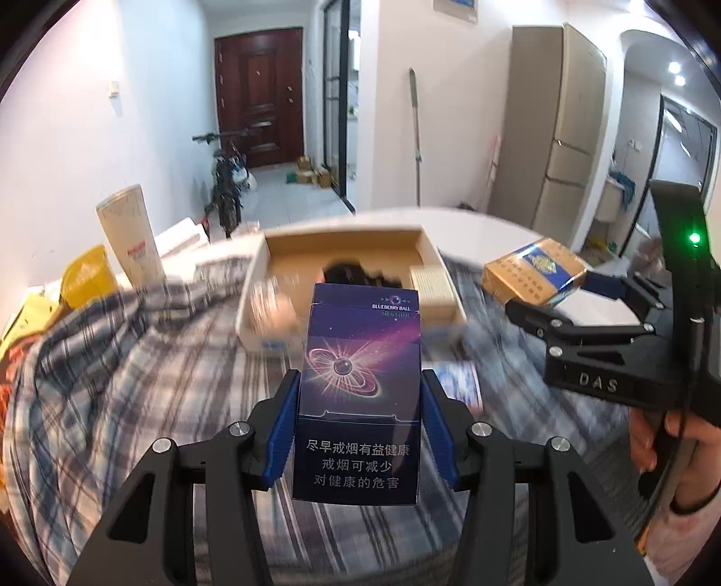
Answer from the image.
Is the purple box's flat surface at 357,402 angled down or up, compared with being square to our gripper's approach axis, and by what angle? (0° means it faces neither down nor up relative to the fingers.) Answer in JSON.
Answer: {"direction": "up", "degrees": 43}
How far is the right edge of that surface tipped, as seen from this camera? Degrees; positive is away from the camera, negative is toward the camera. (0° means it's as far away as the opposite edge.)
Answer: 2
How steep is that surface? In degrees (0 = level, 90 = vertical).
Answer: 20°
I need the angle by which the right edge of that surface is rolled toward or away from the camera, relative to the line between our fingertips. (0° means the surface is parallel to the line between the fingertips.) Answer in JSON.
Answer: {"direction": "away", "degrees": 2}
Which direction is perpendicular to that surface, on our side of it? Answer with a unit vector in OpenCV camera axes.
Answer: x=0.05, y=-0.50, z=-0.87
